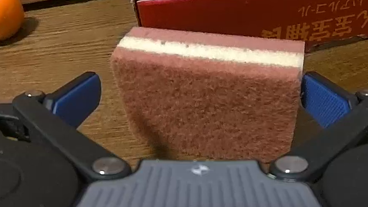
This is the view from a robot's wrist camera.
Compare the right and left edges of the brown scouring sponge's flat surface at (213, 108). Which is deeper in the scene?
The left edge.
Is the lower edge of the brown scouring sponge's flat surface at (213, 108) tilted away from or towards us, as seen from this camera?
Away from us.
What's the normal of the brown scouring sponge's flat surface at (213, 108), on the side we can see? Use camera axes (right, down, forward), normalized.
[-0.33, 0.66, -0.67]
